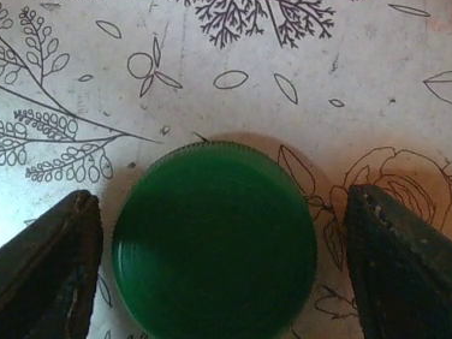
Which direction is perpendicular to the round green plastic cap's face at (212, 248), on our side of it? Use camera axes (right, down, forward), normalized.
(0.00, 0.17, -0.98)
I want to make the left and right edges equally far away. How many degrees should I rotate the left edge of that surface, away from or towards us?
turn it 1 degree towards us
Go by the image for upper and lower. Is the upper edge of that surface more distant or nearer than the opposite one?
nearer
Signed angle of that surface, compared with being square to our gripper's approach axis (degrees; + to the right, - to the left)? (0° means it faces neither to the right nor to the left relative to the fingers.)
0
